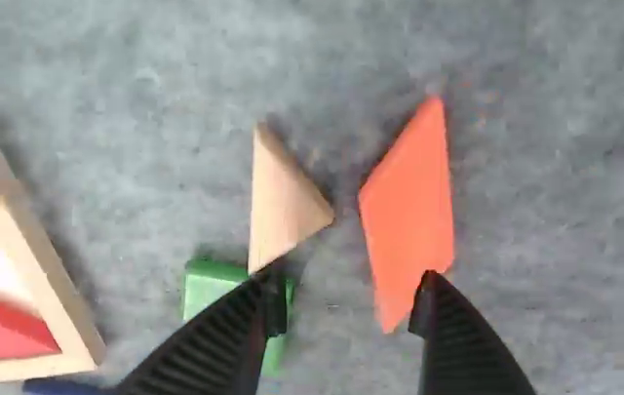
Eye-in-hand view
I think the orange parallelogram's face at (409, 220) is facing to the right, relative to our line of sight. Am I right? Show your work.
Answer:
Normal (right, down, forward): (0.12, 0.44, -0.89)
Result: Yes.
